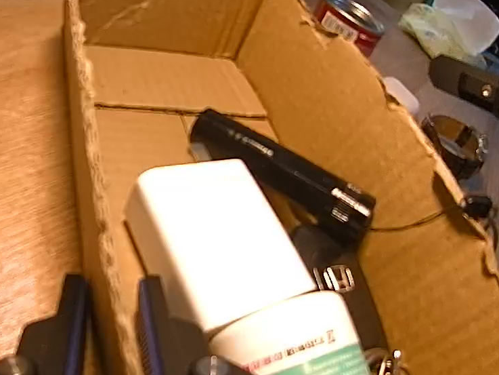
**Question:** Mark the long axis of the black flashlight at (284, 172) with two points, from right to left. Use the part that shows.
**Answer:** (369, 228) and (195, 119)

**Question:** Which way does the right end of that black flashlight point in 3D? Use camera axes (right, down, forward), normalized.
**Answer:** x=0.82, y=0.52, z=-0.23

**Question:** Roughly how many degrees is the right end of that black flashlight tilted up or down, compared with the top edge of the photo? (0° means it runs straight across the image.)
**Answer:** 32° down

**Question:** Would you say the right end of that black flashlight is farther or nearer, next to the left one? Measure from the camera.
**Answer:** nearer

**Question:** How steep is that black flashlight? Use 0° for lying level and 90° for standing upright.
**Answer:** 11°

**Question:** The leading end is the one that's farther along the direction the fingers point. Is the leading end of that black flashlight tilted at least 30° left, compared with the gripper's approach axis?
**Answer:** yep

